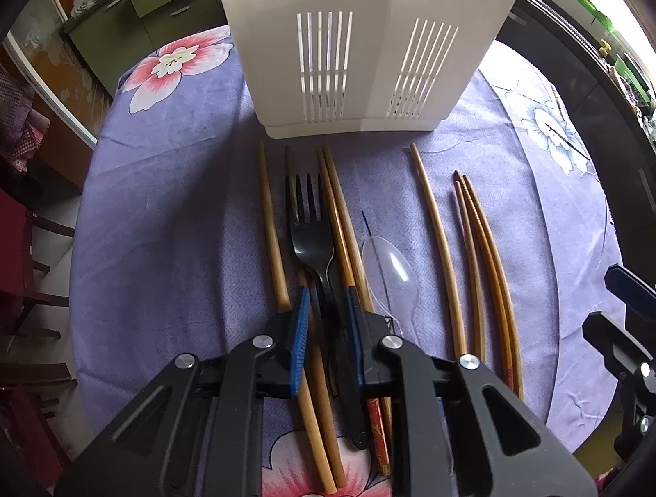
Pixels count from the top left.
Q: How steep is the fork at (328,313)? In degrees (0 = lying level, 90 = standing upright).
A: 1°
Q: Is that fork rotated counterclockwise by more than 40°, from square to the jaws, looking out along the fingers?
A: No
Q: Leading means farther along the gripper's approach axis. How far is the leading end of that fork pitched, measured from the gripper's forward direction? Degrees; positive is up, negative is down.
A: 59
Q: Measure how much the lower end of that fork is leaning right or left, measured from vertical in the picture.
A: Right by 14°
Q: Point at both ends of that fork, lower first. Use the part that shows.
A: (364,448) and (295,173)
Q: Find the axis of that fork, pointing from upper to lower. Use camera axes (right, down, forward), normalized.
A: (0.24, 0.95, -0.20)
